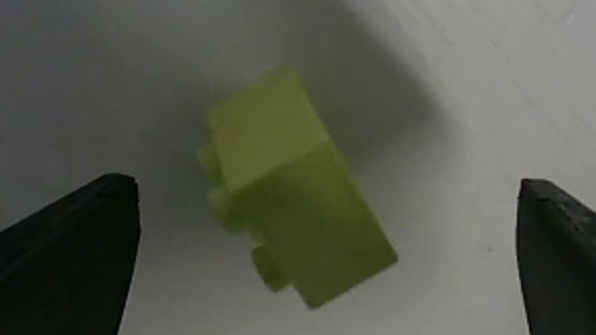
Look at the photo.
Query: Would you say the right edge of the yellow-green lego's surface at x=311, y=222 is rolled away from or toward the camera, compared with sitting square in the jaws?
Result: Away
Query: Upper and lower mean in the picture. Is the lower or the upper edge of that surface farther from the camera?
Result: Lower
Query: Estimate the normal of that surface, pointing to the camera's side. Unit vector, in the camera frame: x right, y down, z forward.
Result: x=0.20, y=0.46, z=-0.87
